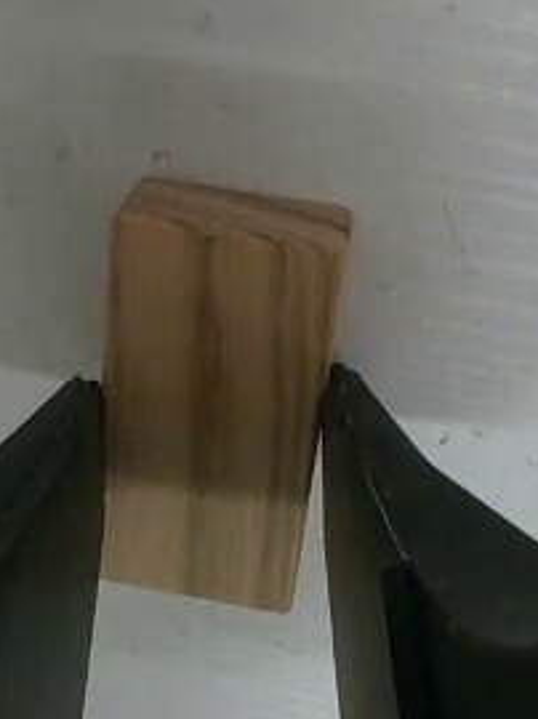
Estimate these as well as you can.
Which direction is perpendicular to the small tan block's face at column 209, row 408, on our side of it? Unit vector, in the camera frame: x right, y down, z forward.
(-0.15, 0.45, -0.88)
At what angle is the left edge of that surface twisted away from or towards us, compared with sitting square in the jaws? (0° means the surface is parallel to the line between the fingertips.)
away from us by 9 deg
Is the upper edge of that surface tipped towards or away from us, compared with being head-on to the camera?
towards us
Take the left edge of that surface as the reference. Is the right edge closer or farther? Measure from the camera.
closer
